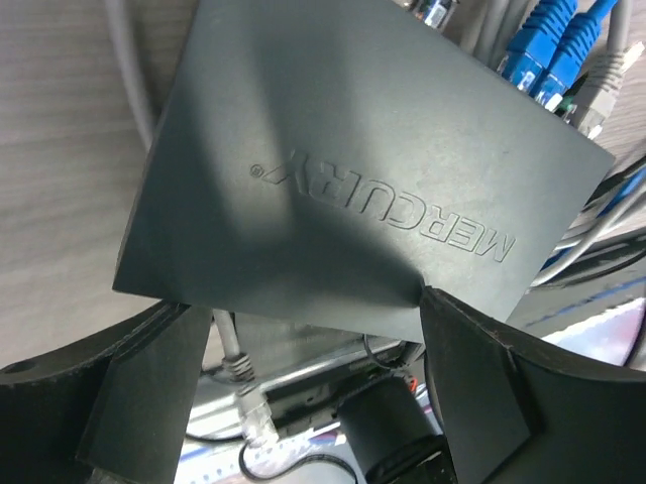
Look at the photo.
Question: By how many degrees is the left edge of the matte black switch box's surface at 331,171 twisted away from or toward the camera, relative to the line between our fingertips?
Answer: 17° toward the camera.

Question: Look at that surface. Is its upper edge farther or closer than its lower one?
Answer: Closer.

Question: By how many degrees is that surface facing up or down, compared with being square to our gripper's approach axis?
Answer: 23° up.

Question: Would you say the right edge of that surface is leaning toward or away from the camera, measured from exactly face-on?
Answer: Away from the camera.

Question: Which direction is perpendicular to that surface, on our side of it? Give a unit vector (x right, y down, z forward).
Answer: (0.30, 0.43, -0.85)

